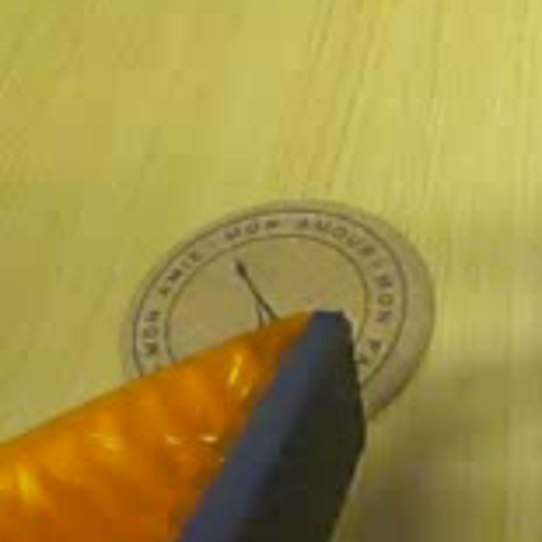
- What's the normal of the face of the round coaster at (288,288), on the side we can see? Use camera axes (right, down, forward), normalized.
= x=-0.38, y=-0.52, z=-0.77
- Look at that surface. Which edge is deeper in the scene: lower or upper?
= upper
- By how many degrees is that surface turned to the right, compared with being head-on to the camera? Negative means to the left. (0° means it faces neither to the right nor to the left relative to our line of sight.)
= -26
